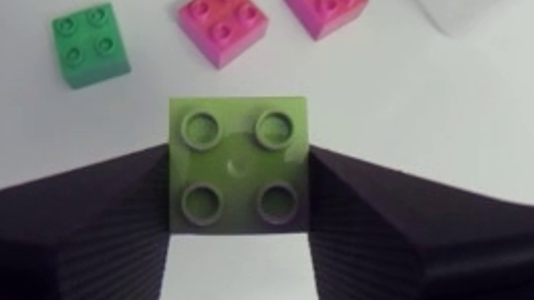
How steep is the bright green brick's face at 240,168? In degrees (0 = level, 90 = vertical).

15°.

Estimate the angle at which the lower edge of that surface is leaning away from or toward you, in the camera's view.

5° away.

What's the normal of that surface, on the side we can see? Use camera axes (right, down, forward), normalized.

[0.05, 0.05, -1.00]

